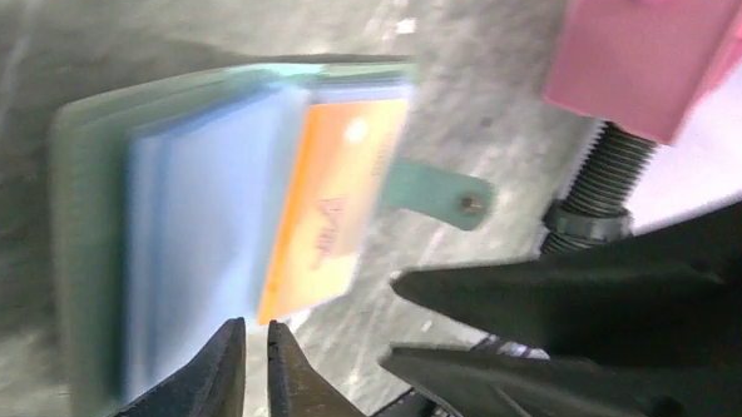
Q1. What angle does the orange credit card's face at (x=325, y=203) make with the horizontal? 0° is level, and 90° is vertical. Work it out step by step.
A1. Normal (right, down, forward): (0.77, 0.43, -0.46)
Up: (0.78, 0.43, -0.46)
Result: 1 deg.

